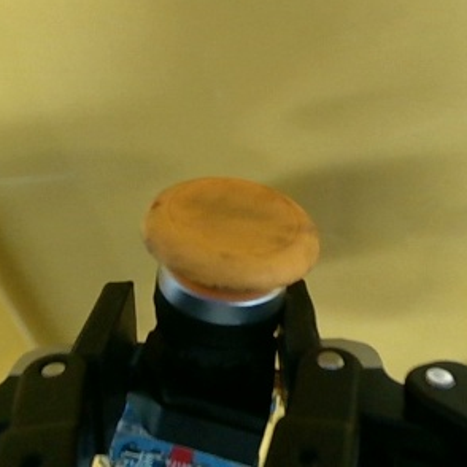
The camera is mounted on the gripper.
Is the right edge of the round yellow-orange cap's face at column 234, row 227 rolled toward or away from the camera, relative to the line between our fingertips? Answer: away from the camera
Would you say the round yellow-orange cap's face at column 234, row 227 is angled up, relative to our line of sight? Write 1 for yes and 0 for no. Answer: 1
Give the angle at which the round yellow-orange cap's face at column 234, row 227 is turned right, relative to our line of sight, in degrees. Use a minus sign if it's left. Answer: 12
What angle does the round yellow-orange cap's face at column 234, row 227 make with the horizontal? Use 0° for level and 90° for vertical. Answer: 88°
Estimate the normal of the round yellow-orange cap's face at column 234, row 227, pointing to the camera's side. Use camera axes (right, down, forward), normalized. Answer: [0.15, -0.71, -0.69]
